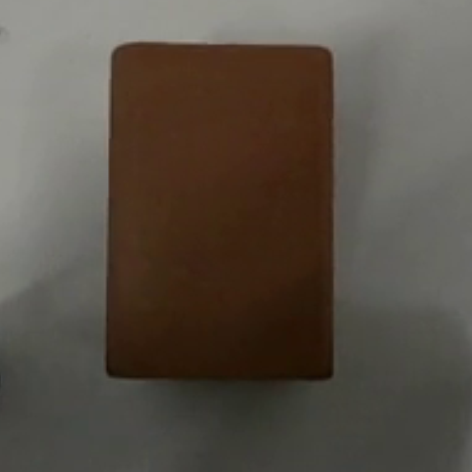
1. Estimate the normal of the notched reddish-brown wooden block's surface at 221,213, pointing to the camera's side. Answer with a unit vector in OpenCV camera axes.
x=0.00, y=-0.03, z=-1.00
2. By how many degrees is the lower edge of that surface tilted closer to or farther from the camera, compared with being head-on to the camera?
3° closer
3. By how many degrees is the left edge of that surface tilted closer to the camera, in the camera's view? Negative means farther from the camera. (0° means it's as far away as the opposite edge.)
-1
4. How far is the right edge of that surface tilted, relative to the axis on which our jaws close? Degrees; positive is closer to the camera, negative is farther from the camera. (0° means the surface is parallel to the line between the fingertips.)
-2
